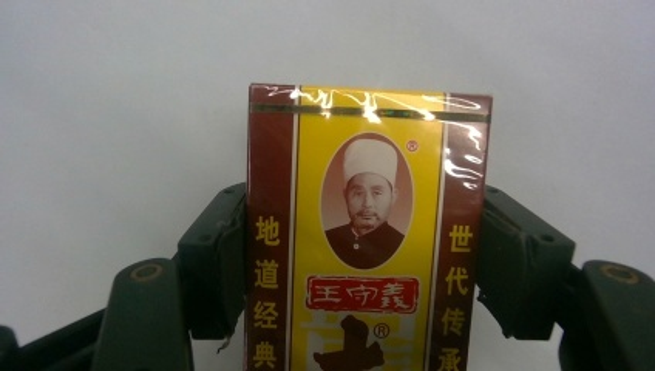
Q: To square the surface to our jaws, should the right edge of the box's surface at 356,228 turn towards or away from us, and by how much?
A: Turn it towards us by 1°
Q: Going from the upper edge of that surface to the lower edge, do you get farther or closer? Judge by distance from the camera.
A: Farther
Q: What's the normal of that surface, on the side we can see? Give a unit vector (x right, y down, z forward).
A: [0.02, 0.13, -0.99]
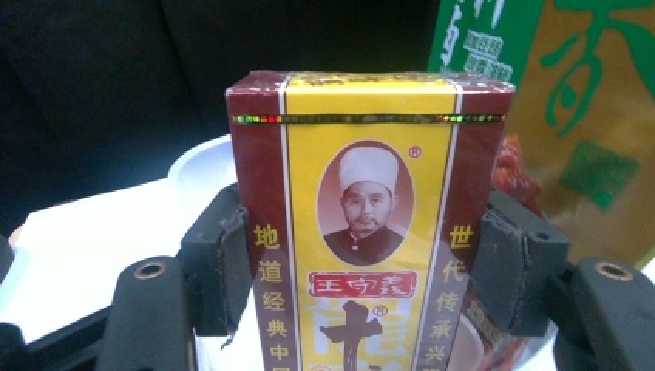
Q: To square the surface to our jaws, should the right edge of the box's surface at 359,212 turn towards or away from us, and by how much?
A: 0°
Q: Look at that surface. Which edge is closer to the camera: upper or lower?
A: Upper
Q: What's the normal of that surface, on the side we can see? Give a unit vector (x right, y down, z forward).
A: [0.00, 0.39, -0.92]
